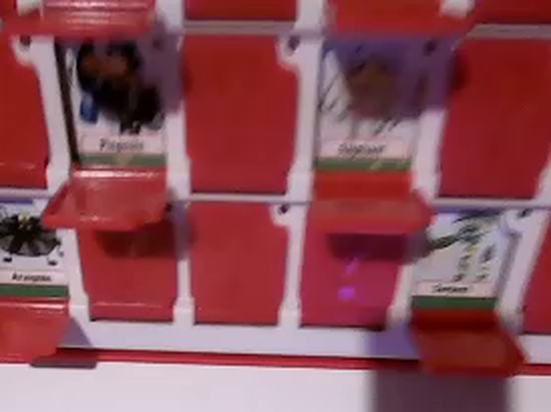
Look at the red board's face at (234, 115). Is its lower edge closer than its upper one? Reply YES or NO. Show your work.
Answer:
Normal (right, down, forward): [0.02, 0.37, -0.93]
Result: NO
